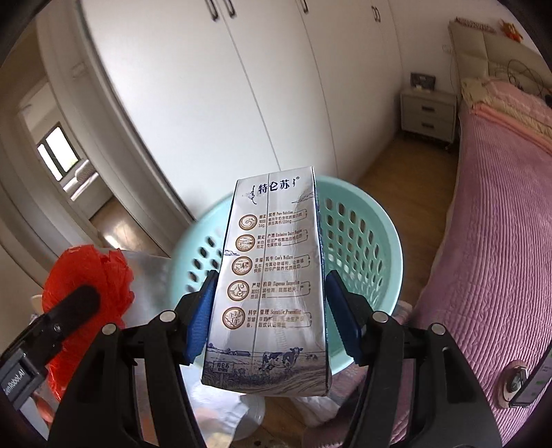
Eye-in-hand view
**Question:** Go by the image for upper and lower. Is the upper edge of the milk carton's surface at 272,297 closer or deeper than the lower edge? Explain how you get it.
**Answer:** Normal (right, down, forward): [-0.23, -0.62, -0.75]
Result: Deeper

